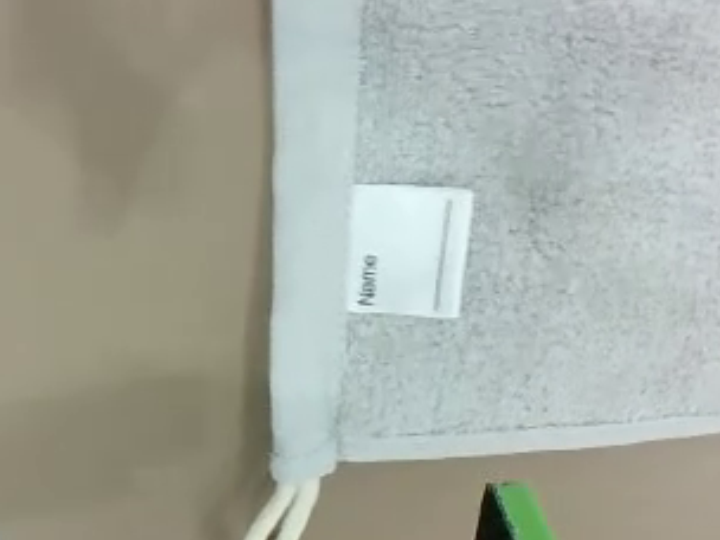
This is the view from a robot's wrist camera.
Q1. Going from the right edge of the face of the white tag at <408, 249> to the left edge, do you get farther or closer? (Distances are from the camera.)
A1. closer

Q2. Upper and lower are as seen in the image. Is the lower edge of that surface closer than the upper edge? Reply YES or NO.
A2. NO

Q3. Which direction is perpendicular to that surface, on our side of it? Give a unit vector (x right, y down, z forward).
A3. (0.21, 0.40, -0.90)

